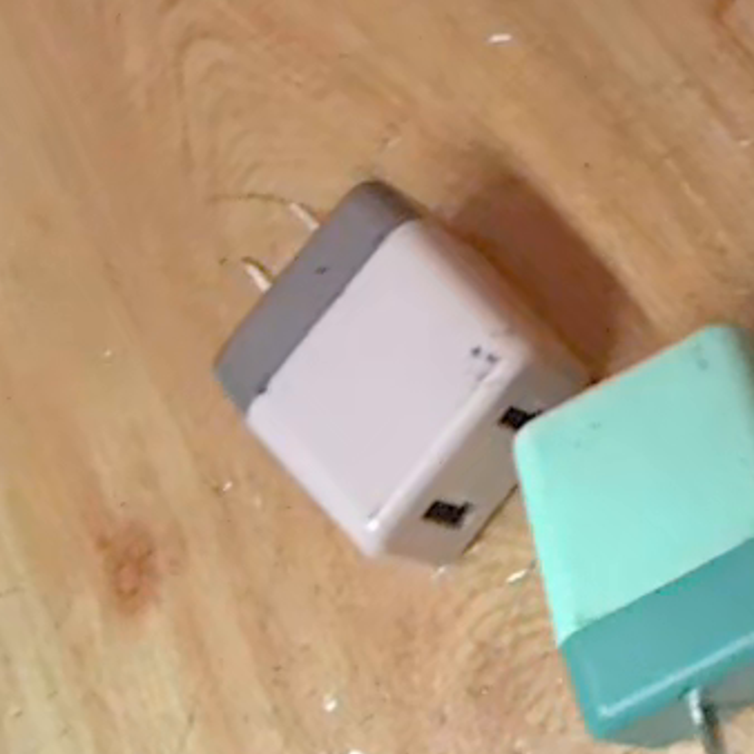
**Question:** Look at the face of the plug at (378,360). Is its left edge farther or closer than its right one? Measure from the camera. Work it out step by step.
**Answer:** Normal (right, down, forward): [-0.53, -0.22, -0.82]
Result: farther

